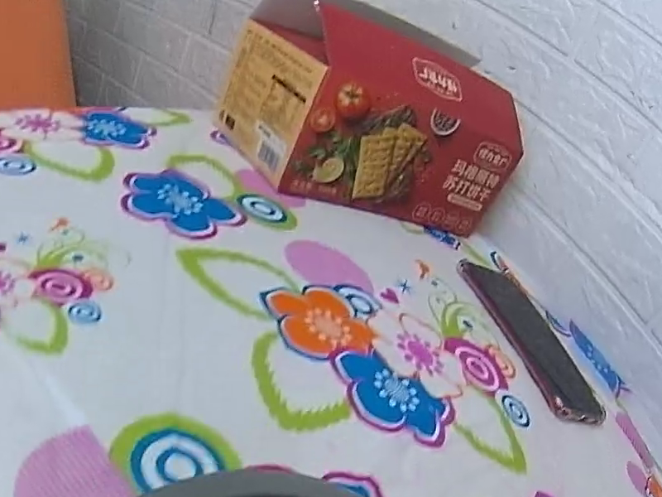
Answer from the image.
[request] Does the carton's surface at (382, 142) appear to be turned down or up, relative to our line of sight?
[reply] Down
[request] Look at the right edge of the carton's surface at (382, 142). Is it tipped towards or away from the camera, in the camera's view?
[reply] Away
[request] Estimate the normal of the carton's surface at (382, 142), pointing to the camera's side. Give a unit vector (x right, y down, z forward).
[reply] [0.46, 0.59, -0.66]
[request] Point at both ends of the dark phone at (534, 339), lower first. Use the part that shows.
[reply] (591, 430) and (469, 254)
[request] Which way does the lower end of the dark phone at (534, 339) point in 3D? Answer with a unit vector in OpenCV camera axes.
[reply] [0.43, 0.61, -0.67]
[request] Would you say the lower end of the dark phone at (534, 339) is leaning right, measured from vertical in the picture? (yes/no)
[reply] Yes
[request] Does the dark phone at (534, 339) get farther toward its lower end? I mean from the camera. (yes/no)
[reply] No
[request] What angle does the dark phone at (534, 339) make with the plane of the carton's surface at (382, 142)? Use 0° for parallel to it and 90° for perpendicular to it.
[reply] 88 deg
